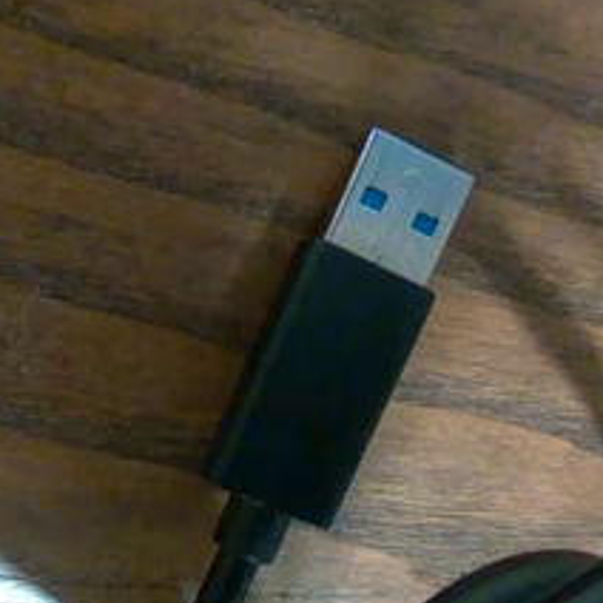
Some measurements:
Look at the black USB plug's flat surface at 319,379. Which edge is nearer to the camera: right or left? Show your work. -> Normal (right, down, forward): [0.27, 0.15, -0.95]
Result: left
